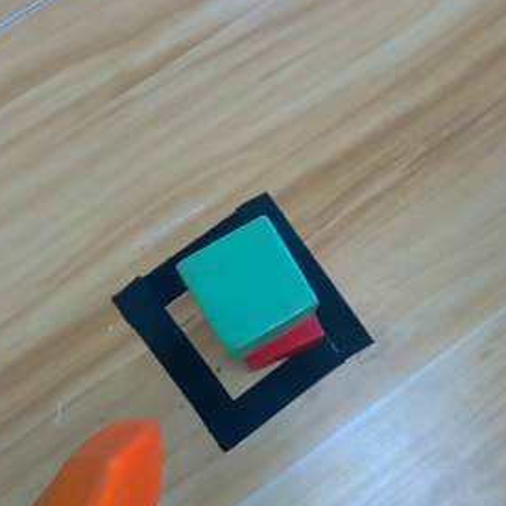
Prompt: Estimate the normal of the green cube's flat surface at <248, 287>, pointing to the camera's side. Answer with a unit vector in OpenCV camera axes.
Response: x=-0.05, y=-0.20, z=-0.98

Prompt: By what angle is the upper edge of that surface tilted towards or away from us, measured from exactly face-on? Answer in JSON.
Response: {"direction": "away", "degrees": 9}

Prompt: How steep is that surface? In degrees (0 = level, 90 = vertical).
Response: 3 degrees.

